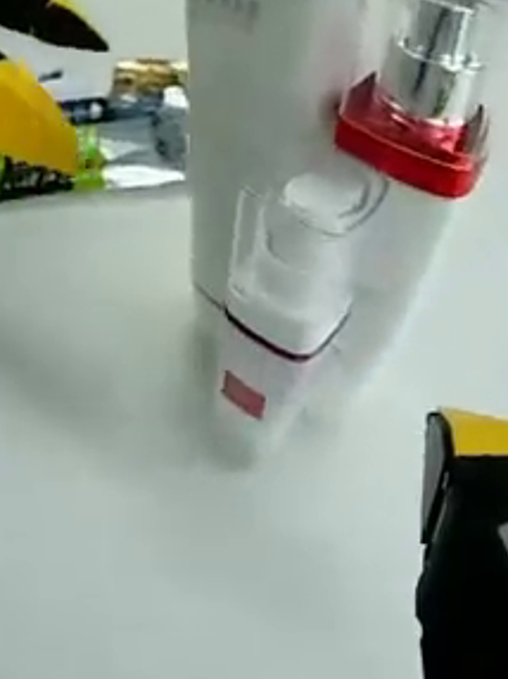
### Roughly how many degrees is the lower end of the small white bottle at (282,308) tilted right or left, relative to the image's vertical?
Left by 15 degrees.

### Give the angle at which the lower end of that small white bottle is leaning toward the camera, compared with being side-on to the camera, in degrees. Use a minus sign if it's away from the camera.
-51

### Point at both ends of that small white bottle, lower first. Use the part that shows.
(238,451) and (316,162)

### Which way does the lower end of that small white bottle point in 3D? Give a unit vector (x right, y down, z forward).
[-0.14, 0.63, 0.76]

